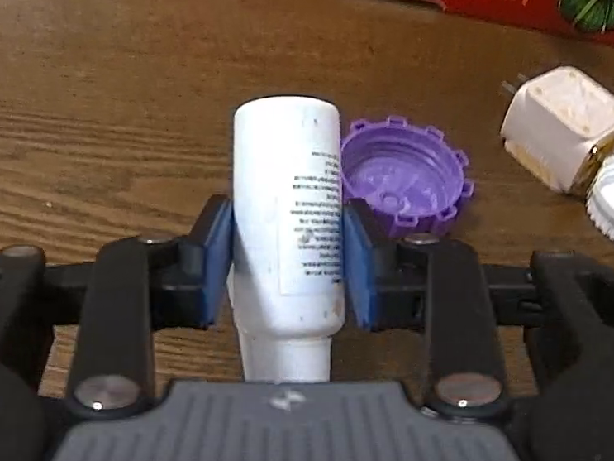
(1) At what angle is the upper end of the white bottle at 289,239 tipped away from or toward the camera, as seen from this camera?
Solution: Away by 1 degree
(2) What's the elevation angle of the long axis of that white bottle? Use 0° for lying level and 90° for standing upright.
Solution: 36 degrees
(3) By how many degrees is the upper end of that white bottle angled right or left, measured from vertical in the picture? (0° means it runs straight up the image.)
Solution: Left by 1 degree
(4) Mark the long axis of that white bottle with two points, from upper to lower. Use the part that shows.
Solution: 286,95 and 291,382
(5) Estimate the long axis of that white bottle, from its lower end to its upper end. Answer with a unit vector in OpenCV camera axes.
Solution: x=-0.02, y=-1.00, z=0.03
